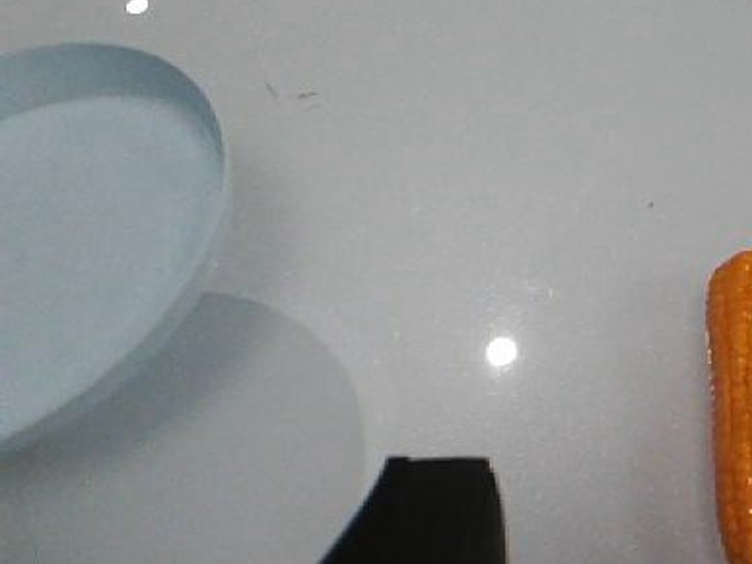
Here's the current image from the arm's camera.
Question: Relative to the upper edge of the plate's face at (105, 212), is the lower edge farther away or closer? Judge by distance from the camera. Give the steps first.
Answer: Normal (right, down, forward): [-0.42, -0.34, -0.84]
Result: Closer

